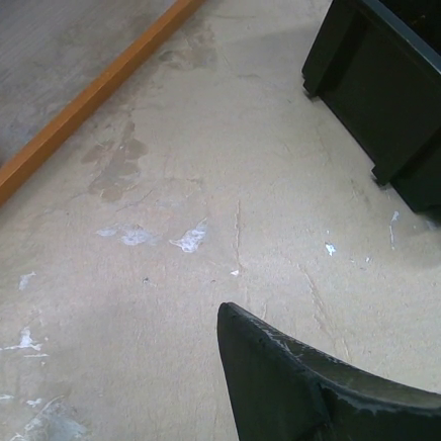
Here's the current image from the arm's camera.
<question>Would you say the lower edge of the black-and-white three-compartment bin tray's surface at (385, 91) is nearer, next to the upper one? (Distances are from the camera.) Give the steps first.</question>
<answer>Normal (right, down, forward): x=-0.91, y=0.32, z=-0.26
Result: nope</answer>
